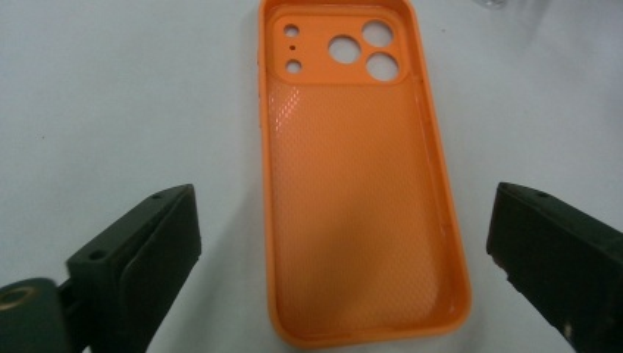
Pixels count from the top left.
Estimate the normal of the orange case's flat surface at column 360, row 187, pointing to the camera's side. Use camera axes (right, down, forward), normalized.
[0.13, -0.30, -0.95]
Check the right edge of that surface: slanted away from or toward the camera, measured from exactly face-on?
Away.
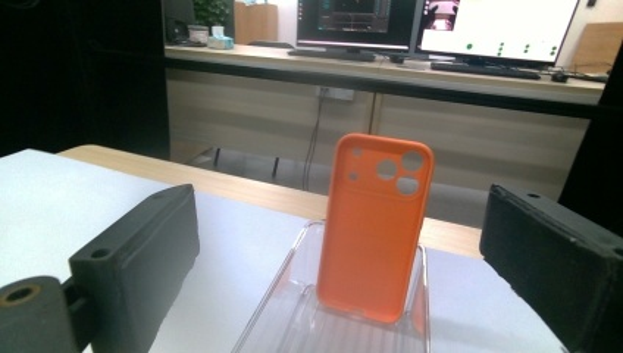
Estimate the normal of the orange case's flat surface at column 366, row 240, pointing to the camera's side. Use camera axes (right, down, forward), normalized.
[-0.24, 0.18, -0.96]
